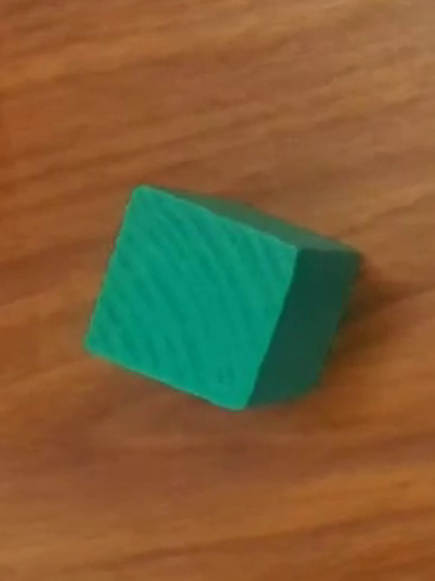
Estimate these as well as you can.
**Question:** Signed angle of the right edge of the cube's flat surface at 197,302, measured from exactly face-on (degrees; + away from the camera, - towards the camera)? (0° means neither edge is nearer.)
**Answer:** -26

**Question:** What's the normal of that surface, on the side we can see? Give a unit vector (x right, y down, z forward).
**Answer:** (-0.42, 0.03, -0.90)

